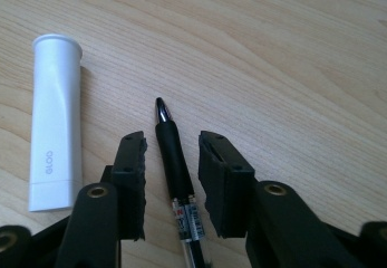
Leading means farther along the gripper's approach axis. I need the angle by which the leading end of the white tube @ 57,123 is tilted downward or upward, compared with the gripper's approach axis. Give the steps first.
Ends: upper 58,34; lower 57,209
Axis, lower to upper (right, down, forward): x=-0.17, y=-0.94, z=0.29
Fingers: x=-0.16, y=-0.31, z=0.94
Result: upward by 54 degrees
